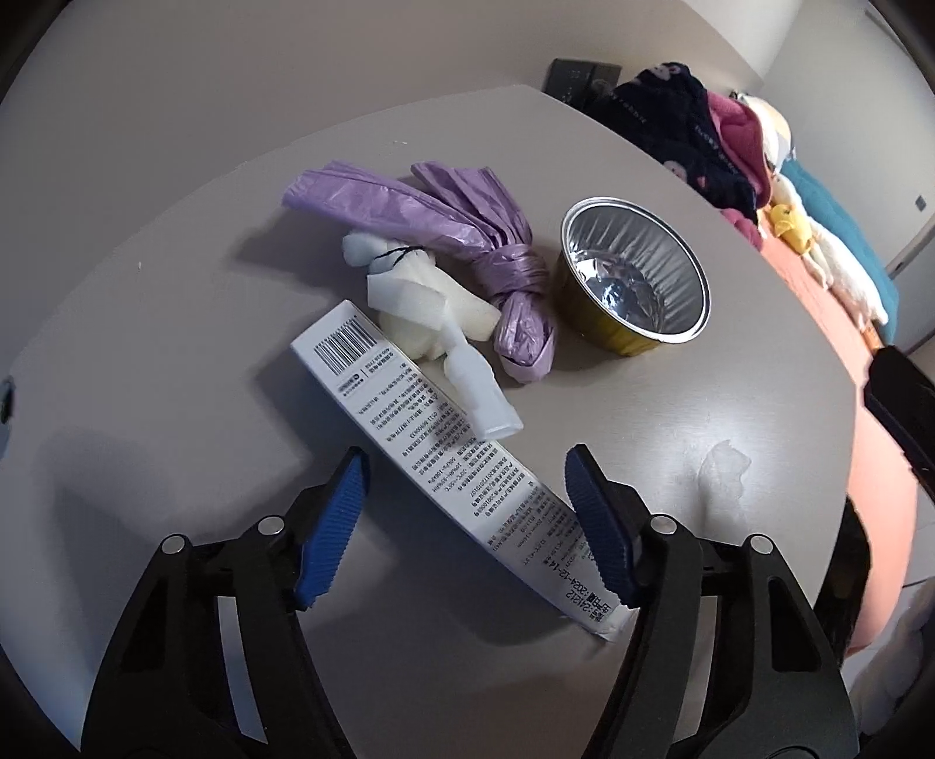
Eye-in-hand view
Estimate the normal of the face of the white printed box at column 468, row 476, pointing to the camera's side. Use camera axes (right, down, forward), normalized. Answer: (0.14, -0.38, -0.92)
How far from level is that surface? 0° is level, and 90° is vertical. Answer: 2 deg.
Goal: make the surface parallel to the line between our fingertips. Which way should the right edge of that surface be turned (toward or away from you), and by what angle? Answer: Turn it 7 deg toward me.
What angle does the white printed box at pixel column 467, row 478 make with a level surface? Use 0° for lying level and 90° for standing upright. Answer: 1 deg.
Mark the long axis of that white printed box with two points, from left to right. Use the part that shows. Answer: column 319, row 317 and column 628, row 622
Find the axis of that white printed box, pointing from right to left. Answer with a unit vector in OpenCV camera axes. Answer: (-0.70, -0.69, 0.18)
